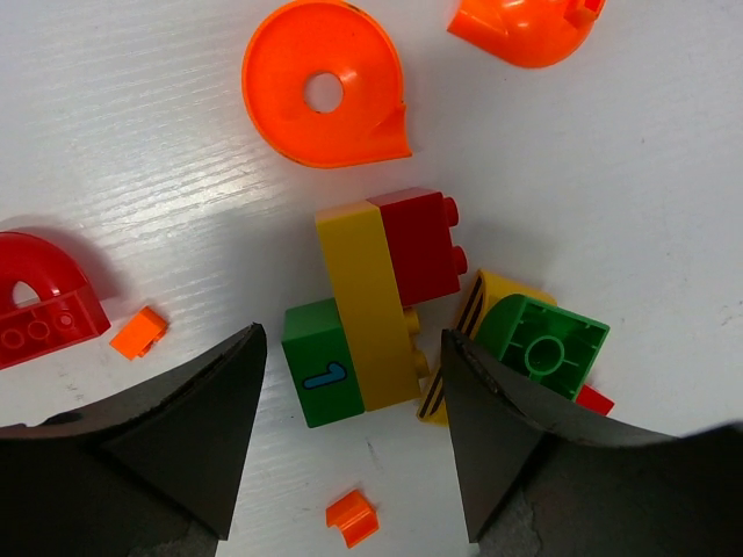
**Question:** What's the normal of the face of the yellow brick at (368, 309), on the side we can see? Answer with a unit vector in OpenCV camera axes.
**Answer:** (0.13, 0.24, -0.96)

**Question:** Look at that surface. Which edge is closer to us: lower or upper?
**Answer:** Upper.

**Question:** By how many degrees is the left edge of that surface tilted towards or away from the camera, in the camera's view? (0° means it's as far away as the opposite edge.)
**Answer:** 7 degrees towards.

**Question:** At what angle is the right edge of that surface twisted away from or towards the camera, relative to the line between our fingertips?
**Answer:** 8 degrees away.

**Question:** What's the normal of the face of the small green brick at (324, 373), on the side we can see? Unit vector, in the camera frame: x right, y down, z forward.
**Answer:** (0.14, 0.27, -0.95)

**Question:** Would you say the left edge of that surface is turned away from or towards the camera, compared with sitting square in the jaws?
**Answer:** Towards.

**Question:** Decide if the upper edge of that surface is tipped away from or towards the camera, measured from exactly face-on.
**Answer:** Towards.

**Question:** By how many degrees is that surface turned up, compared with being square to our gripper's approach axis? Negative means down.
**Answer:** 34

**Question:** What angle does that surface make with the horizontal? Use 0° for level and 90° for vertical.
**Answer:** 2 degrees.

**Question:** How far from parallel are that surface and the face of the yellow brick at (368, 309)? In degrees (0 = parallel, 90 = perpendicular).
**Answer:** 2 degrees.

